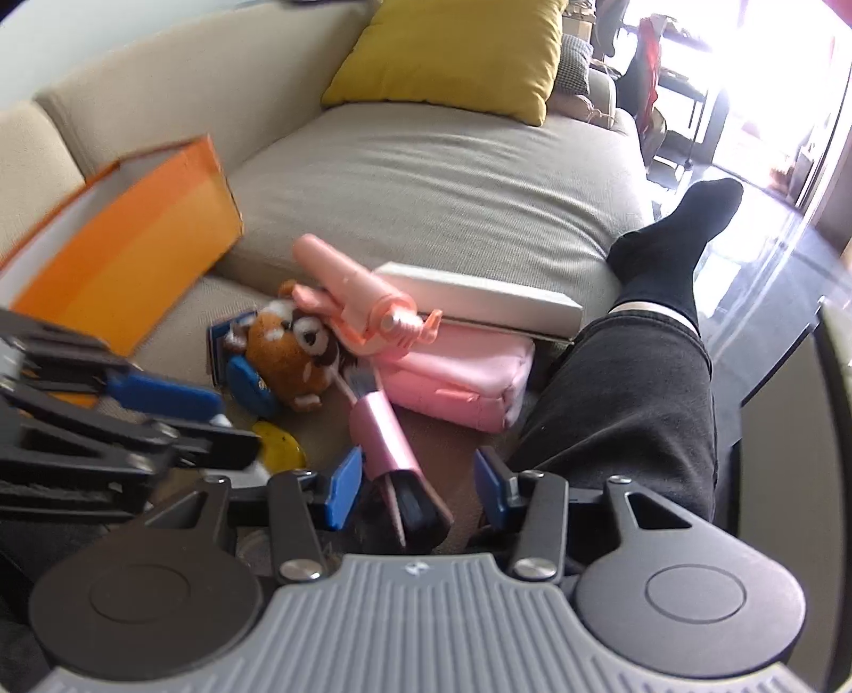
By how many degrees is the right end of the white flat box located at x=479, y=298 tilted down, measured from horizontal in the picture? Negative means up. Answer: 13
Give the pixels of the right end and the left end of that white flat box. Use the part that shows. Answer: x=584, y=324 and x=373, y=275
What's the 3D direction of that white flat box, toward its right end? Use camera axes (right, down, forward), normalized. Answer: x=0.96, y=0.23, z=-0.15
